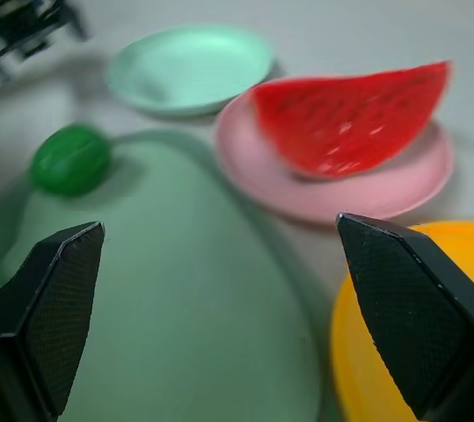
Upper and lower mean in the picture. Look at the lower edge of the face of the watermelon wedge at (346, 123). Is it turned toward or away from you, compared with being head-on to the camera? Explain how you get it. Normal (right, down, forward): [0.16, 0.40, -0.90]
Result: away
